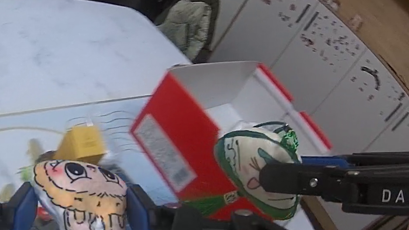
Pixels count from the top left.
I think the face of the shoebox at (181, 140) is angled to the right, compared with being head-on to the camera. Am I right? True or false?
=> False
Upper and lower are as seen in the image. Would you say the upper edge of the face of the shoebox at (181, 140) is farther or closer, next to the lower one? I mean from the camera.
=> Closer
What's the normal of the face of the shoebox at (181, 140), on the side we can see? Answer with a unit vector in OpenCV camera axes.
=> (-0.53, 0.17, -0.83)
